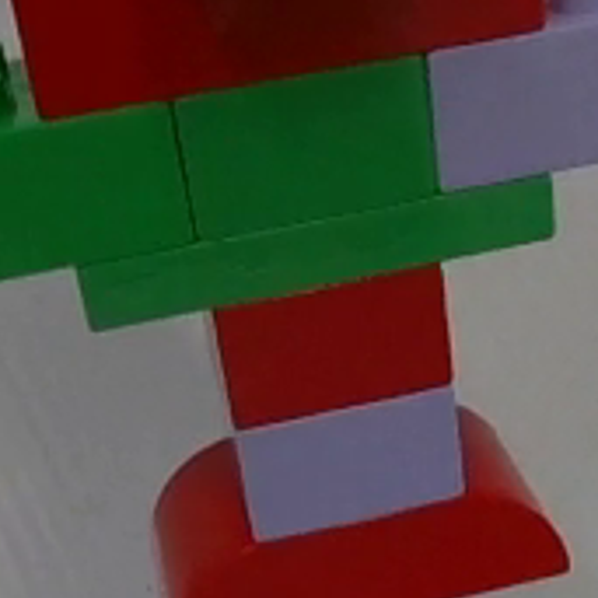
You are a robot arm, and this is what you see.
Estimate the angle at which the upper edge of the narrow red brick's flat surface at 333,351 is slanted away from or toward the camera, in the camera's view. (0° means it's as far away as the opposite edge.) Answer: toward by 27°
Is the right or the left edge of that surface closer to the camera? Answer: left
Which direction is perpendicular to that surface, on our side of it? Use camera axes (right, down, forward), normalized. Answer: [0.17, 0.40, -0.90]
